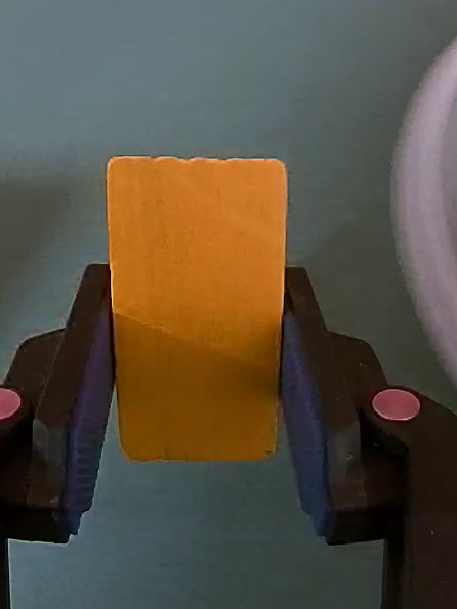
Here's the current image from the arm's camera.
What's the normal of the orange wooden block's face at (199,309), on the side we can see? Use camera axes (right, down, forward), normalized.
[0.05, 0.38, -0.92]

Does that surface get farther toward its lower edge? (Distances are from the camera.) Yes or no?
Yes.

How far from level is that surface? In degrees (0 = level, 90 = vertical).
58 degrees.

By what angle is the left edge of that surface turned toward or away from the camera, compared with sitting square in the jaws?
1 degree away from the camera.

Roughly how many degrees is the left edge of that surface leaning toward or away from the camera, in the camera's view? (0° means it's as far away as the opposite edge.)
0 degrees.

